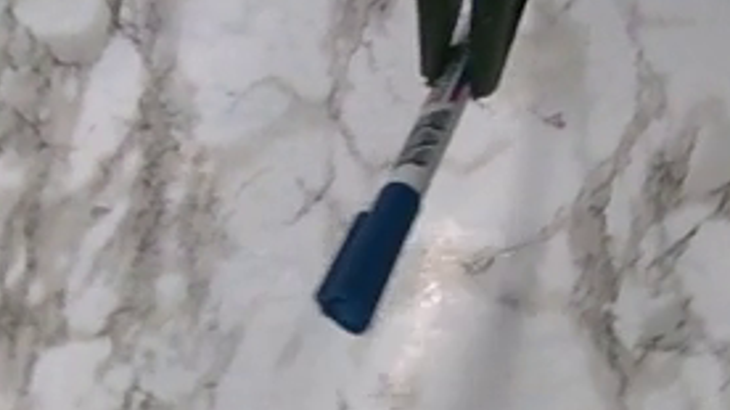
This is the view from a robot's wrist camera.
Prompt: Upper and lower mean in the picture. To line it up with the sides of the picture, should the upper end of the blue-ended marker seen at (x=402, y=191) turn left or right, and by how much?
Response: Turn it left by 27°

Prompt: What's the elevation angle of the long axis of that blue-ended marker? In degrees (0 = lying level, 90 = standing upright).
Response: 20°

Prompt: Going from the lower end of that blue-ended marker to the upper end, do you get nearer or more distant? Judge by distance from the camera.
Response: More distant

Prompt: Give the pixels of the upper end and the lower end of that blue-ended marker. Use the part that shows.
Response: (x=472, y=54) and (x=334, y=324)

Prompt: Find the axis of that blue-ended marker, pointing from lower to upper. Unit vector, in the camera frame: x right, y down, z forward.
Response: x=0.34, y=-0.62, z=0.71

